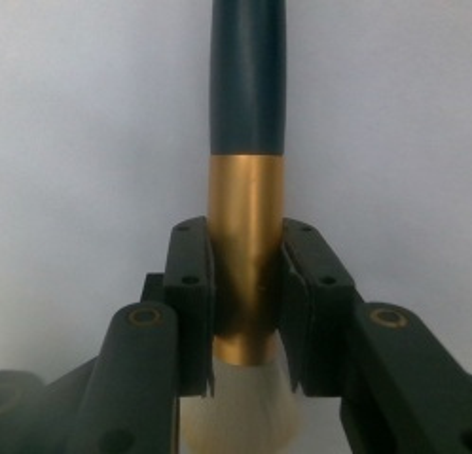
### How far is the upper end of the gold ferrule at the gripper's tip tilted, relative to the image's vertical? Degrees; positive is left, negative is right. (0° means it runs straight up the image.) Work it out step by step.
Ends: upper (x=247, y=155); lower (x=245, y=364)
Result: 0

